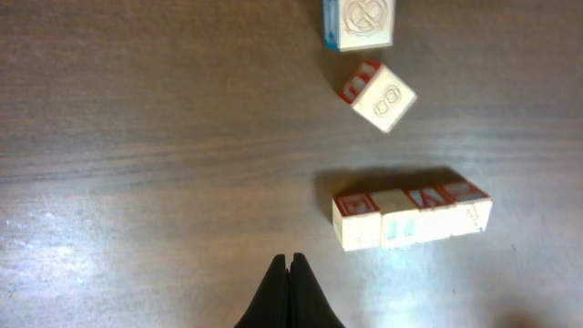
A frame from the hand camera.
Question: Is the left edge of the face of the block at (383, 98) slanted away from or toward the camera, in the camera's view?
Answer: Toward

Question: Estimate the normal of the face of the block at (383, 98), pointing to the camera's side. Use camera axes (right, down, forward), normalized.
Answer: (0.13, 0.45, -0.88)

